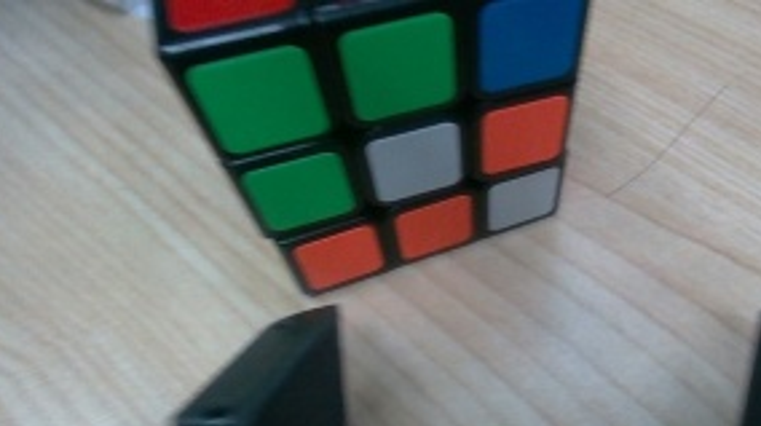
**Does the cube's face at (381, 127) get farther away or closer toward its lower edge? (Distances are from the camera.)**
farther away

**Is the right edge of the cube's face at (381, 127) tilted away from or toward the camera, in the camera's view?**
away

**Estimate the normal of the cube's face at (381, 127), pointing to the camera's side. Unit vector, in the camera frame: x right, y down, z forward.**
(0.25, 0.69, -0.68)

